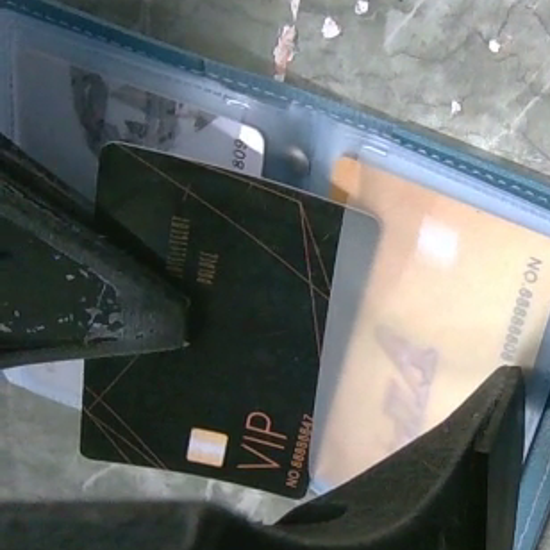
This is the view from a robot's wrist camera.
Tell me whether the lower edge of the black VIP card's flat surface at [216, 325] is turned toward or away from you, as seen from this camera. Away from me.
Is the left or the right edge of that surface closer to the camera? The right edge.
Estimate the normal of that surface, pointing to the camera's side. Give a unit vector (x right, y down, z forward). [-0.29, 0.43, -0.86]
